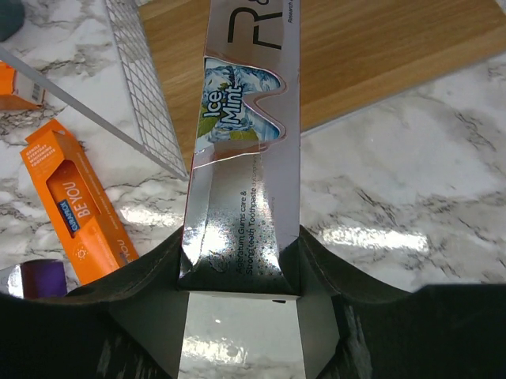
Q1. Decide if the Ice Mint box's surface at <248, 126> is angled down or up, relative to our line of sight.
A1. up

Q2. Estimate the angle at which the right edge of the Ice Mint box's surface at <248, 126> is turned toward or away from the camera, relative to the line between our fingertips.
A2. 2 degrees away

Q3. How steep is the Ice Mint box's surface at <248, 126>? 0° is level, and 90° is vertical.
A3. 12 degrees

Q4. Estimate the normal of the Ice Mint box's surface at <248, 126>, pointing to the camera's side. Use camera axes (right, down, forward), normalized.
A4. (0.02, -0.29, -0.96)

